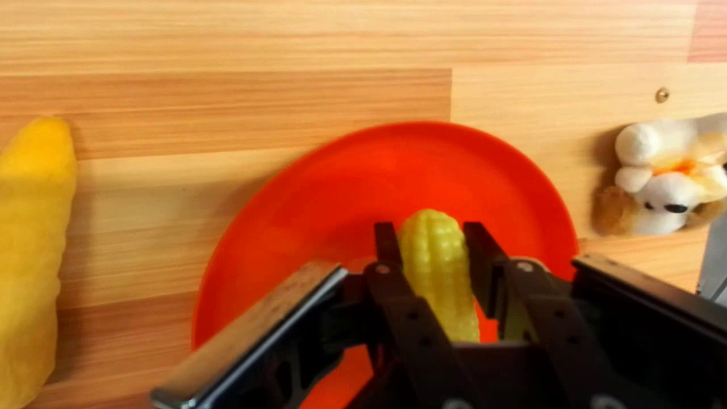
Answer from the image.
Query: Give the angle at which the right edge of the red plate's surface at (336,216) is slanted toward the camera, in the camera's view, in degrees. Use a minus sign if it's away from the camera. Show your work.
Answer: Normal (right, down, forward): x=0.26, y=0.26, z=-0.93
Result: -12
